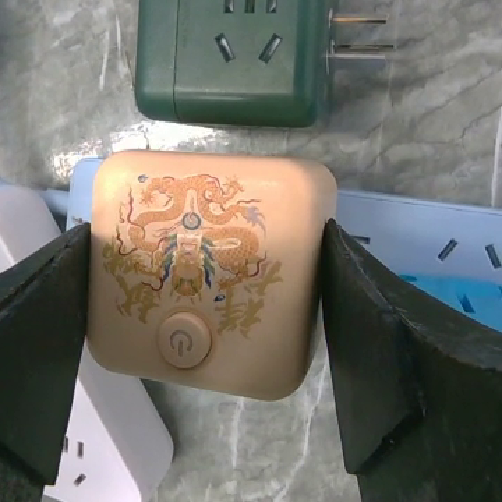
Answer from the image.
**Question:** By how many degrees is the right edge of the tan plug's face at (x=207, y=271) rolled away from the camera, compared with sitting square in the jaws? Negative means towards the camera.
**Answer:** -10

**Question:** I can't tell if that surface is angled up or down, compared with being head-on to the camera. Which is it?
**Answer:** Down

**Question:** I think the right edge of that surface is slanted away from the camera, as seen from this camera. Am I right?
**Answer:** No

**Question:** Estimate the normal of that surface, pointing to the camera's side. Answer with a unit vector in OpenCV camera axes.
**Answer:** (-0.14, 0.16, -0.98)

